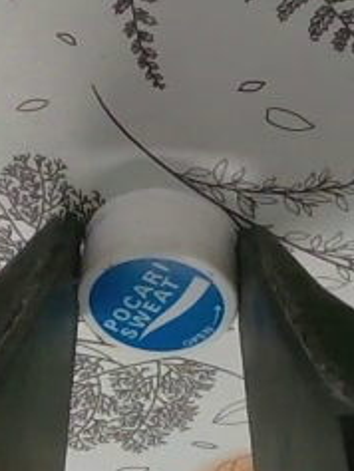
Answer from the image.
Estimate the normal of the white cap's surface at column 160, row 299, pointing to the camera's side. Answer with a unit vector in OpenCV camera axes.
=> (-0.03, 0.67, -0.74)
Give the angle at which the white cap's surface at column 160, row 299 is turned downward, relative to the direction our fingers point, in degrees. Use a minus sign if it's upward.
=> -14
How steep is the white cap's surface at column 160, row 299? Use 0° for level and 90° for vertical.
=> 2°
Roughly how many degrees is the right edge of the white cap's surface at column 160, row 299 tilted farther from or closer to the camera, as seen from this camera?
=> closer by 4°
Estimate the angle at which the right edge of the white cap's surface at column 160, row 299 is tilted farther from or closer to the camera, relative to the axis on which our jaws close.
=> closer by 2°
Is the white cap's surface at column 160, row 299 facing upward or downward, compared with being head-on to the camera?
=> down
